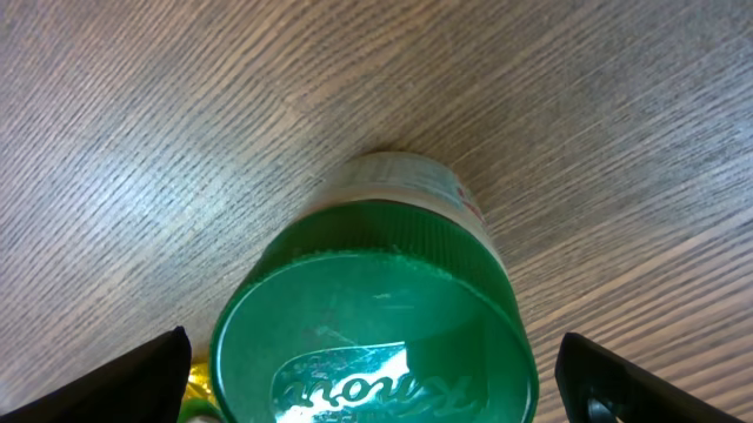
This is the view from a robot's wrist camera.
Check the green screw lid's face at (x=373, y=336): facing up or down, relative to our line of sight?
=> down
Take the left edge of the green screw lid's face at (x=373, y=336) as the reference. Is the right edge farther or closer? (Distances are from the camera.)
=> closer
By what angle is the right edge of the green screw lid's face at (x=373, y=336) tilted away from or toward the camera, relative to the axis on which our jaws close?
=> toward by 6°
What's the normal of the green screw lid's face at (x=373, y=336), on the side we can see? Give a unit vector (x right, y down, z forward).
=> [-0.10, 0.32, -0.94]
